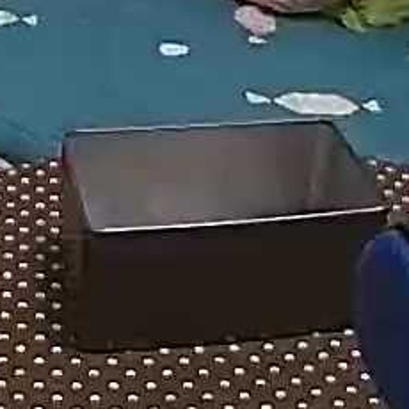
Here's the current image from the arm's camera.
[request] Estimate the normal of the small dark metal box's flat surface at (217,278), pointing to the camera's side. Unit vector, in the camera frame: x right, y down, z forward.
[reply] x=0.22, y=0.51, z=-0.83
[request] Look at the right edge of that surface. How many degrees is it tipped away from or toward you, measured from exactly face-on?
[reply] 16 deg away from me
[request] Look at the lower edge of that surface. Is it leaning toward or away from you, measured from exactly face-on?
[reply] Away from me
